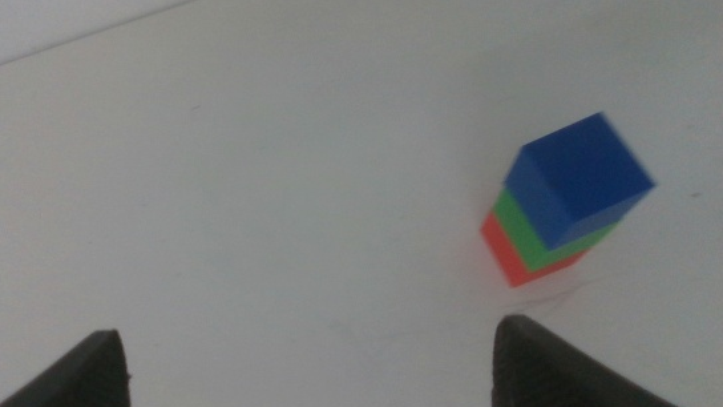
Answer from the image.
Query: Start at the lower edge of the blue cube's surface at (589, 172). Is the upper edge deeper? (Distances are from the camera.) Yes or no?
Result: yes
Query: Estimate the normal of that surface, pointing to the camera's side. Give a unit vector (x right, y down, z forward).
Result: (-0.05, -0.32, -0.94)
